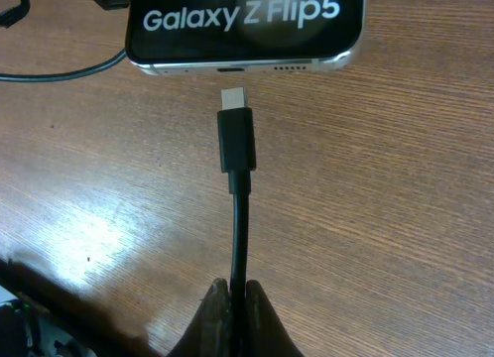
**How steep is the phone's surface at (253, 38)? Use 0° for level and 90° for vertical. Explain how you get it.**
Normal (right, down, forward): (-0.28, -0.07, -0.96)
Up: (-0.39, -0.10, -0.92)
Result: 7°

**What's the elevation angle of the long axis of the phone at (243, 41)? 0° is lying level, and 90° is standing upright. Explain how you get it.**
Ends: right (361, 38); left (125, 46)
Axis, left to right (right, down, forward): (0.96, 0.09, -0.28)
Up: (-0.39, -0.10, -0.92)
Result: 7°

